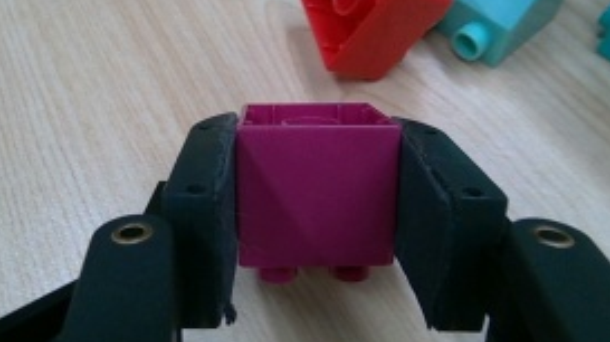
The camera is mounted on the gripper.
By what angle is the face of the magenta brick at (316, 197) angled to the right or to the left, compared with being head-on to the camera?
Right by 5°
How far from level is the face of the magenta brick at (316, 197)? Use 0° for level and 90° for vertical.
38°
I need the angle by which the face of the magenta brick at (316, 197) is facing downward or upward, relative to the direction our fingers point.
Up by 11°
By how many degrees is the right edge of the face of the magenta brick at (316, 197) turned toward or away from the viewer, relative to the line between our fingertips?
0°
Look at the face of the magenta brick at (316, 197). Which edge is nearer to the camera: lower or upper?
Upper
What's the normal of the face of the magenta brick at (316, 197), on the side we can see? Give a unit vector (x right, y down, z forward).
x=0.07, y=0.18, z=-0.98
